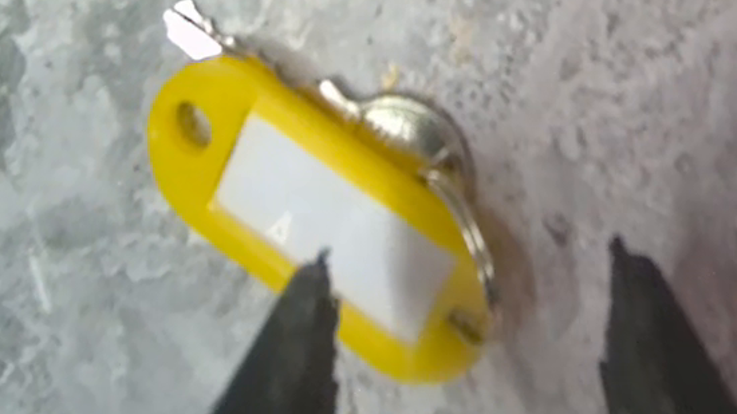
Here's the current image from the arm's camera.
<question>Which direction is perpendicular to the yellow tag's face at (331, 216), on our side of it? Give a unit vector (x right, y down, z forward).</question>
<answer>(-0.32, 0.46, -0.83)</answer>
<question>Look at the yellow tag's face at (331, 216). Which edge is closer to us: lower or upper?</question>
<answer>the upper edge</answer>
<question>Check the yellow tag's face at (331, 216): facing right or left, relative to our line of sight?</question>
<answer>left</answer>
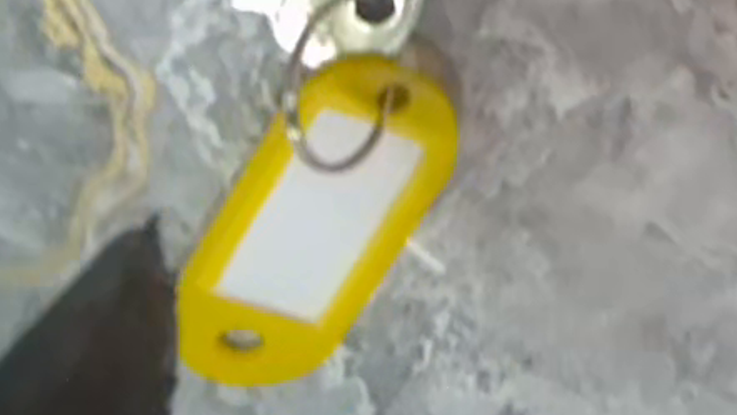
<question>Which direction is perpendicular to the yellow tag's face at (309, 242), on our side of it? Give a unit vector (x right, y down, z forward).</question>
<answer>(-0.03, 0.71, -0.71)</answer>
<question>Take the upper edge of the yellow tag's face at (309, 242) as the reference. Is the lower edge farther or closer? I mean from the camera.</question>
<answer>farther</answer>
